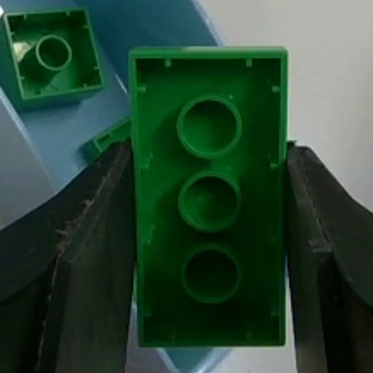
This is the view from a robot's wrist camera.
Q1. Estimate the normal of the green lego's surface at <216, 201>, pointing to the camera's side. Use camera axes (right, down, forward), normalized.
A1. [-0.06, 0.31, -0.95]

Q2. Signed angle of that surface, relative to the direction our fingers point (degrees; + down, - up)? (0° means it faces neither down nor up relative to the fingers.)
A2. -41

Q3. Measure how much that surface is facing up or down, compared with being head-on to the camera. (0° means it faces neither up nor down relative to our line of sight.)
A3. Down by 19 deg

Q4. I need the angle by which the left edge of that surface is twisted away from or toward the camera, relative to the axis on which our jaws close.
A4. Toward by 1 deg

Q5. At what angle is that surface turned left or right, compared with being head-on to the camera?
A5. Left by 1 deg

